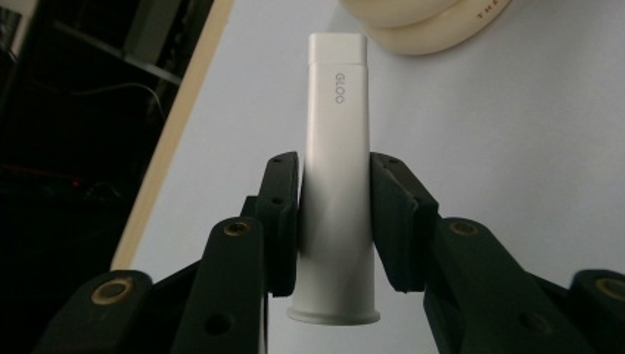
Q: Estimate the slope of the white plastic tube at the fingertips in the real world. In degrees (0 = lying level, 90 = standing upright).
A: 4°
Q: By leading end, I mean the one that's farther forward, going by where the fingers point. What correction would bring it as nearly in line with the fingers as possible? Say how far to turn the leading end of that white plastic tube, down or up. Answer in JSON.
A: {"turn": "down", "degrees": 63}
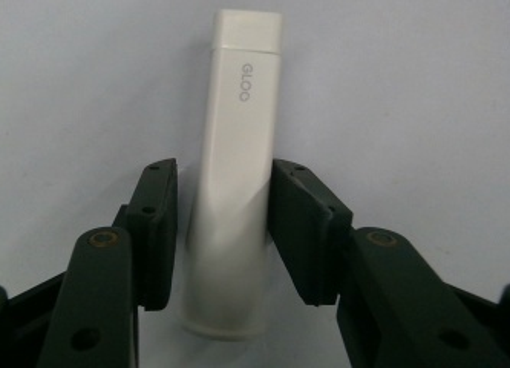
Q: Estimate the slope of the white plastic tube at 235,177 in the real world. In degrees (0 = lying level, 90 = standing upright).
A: 1°
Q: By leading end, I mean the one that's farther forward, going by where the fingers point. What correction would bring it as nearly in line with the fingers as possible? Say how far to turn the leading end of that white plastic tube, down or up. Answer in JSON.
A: {"turn": "down", "degrees": 72}
